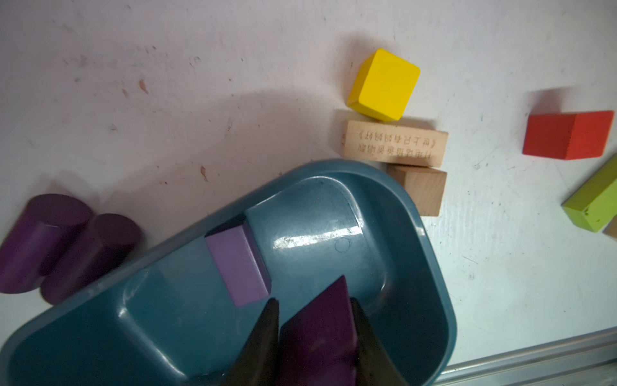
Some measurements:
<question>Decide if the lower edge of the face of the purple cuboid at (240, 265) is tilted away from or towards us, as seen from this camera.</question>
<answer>away from us</answer>
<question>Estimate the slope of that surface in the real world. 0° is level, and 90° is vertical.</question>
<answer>1 deg</answer>
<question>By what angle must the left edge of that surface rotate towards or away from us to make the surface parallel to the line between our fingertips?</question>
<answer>turn it 6 deg away from us</answer>
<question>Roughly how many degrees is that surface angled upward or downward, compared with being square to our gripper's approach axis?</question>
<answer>11 deg upward</answer>
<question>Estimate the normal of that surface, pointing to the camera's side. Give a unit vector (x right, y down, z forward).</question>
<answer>(0.11, 0.28, -0.95)</answer>
